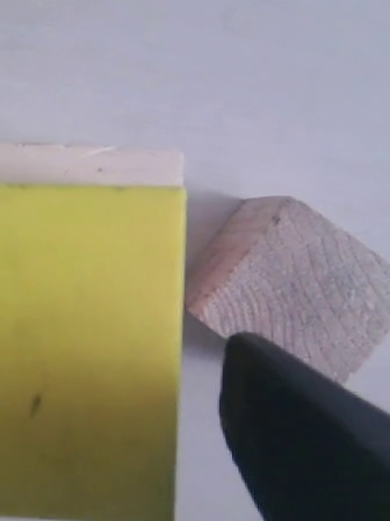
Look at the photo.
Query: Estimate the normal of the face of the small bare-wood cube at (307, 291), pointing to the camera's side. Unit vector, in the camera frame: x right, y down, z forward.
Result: [0.20, 0.10, -0.98]
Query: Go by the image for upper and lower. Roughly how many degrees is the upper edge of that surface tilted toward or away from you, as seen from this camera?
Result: 9° toward
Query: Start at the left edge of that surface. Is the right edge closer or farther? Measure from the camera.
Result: Farther
